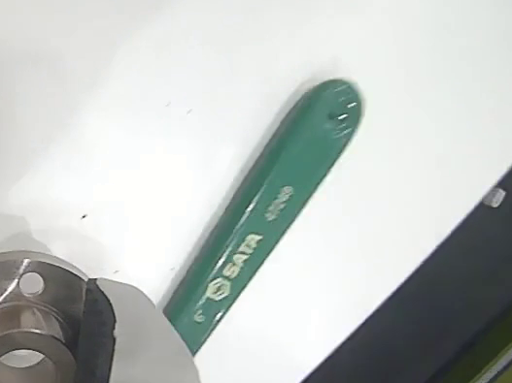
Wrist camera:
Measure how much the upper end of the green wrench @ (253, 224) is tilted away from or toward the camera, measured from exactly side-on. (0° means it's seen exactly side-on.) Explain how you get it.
Ends: upper (346, 80); lower (175, 342)
Axis, lower to upper (right, down, forward): (0.50, -0.85, 0.17)
Result: Away from the camera by 7°.

